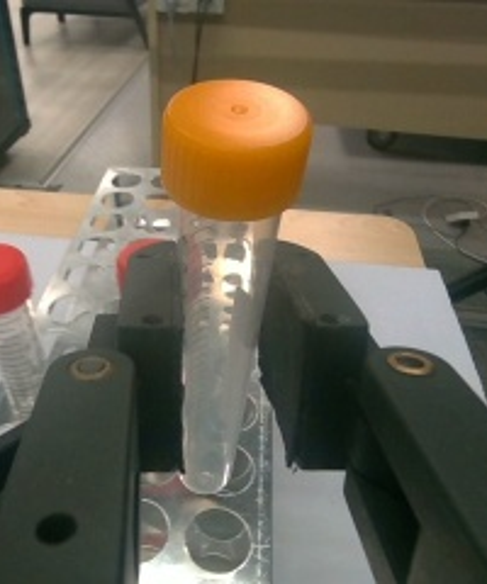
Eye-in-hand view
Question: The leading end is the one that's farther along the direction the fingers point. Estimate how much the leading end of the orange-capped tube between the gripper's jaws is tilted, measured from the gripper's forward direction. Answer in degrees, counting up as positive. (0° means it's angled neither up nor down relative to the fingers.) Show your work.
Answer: Ends: lower [204, 493]; upper [238, 80]
Axis, upper to lower (right, down, forward): x=-0.09, y=0.65, z=0.75
Fingers: x=-0.11, y=-0.31, z=0.94
Result: -59

